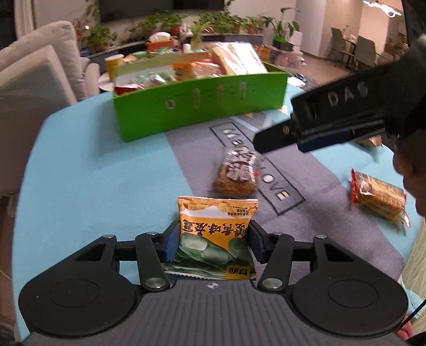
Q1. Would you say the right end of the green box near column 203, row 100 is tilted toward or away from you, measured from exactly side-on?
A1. Away

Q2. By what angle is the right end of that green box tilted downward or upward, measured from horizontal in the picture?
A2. Up by 10 degrees

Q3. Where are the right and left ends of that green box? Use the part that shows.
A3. column 290, row 89 and column 117, row 121

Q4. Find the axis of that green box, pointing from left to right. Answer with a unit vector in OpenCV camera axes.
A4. x=0.91, y=-0.29, z=0.29

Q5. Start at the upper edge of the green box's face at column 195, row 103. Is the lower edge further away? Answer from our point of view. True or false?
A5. True

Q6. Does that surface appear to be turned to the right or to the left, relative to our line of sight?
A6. Right

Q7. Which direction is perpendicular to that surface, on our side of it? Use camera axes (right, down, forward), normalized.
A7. x=0.41, y=0.64, z=-0.65

